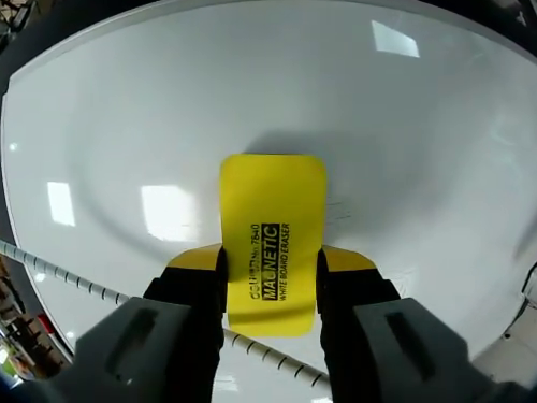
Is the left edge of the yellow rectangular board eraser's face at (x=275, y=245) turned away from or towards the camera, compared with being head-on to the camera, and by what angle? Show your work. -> Normal (right, down, forward): x=-0.03, y=0.19, z=-0.98
Result: 0 degrees
